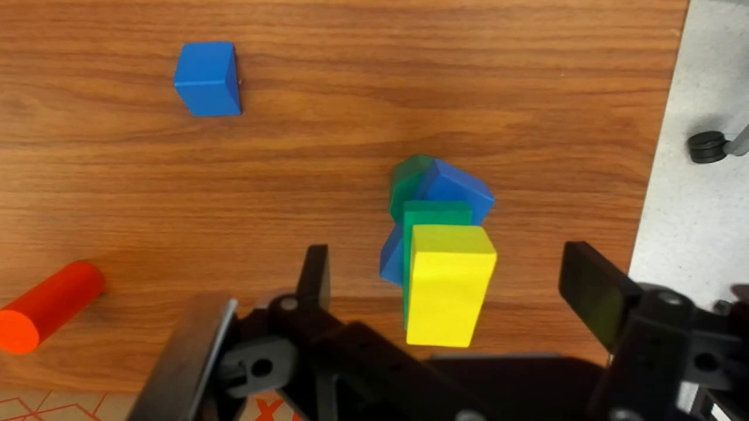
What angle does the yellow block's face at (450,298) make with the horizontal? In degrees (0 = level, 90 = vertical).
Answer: 17°
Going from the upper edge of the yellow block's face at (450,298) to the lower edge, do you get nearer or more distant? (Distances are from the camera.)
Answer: More distant
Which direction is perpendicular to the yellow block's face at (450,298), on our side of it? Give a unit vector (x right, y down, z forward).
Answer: (-0.05, 0.61, -0.79)
